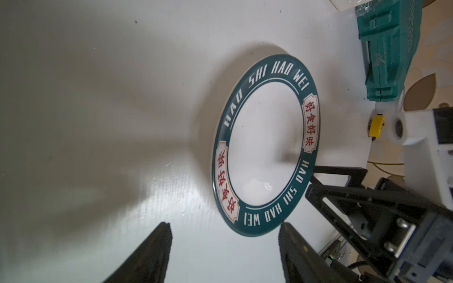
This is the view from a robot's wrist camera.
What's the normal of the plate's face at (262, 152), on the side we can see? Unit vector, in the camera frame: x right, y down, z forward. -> [0.61, 0.19, -0.77]
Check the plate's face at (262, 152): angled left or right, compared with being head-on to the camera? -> right
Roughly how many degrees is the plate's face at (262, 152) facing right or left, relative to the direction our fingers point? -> right by 38°
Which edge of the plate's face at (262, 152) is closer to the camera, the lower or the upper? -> upper
